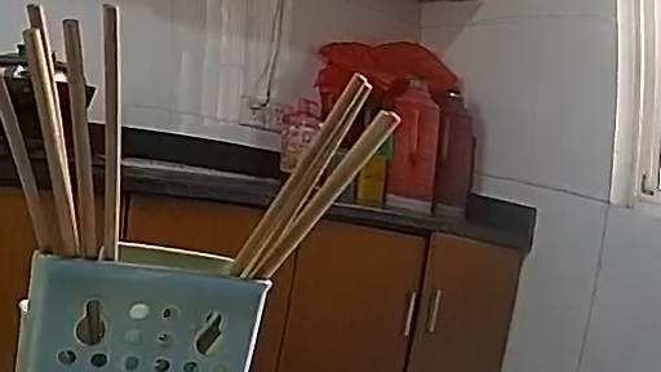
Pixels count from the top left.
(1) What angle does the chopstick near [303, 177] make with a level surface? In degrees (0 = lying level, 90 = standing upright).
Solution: 63°.
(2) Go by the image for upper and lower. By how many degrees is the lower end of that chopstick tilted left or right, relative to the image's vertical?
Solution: 34° left.
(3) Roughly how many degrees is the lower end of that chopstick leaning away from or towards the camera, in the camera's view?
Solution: 10° away from the camera.
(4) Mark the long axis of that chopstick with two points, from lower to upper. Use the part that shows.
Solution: [237, 275] and [366, 79]
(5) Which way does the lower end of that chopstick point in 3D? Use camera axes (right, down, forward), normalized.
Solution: (-0.58, 0.80, 0.16)
